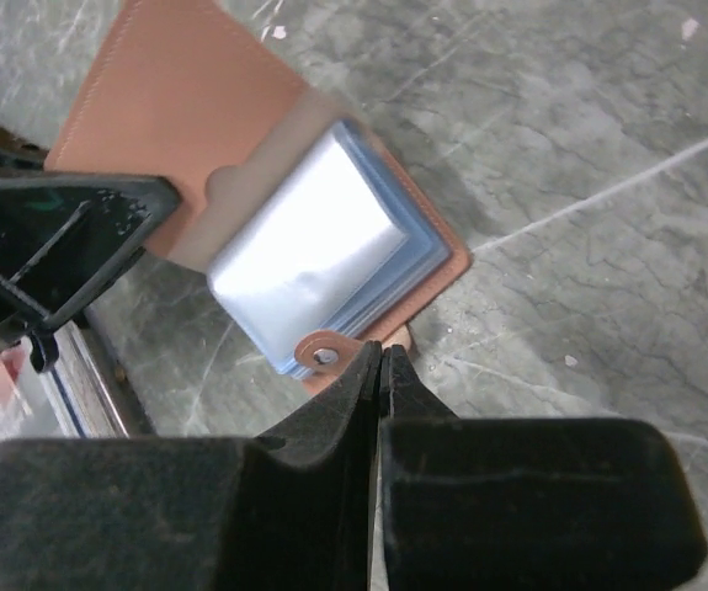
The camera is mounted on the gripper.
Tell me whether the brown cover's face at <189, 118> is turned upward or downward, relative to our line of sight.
down
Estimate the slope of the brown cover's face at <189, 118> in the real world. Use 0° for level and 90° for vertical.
54 degrees
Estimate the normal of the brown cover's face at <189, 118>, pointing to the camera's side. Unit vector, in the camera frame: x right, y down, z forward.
[0.05, 0.67, -0.74]
